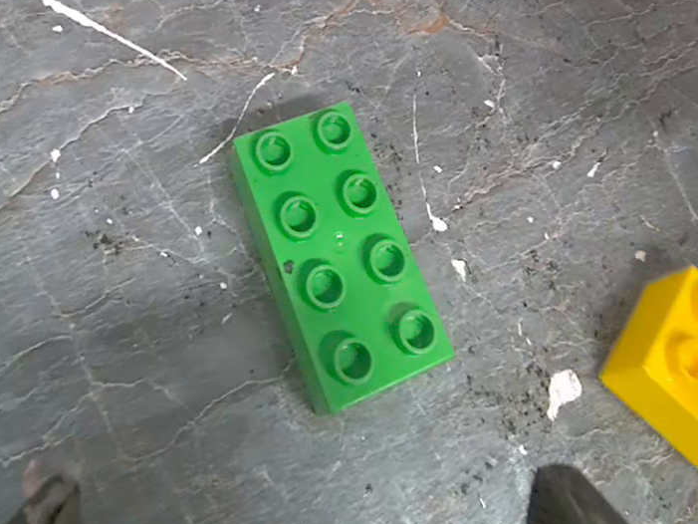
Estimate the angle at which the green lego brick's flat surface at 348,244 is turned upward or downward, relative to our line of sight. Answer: Up by 15°
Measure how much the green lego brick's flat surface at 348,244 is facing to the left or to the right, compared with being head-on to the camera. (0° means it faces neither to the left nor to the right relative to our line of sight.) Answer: Right by 11°
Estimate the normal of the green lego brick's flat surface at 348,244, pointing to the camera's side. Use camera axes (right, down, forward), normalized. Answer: (0.18, -0.22, -0.96)
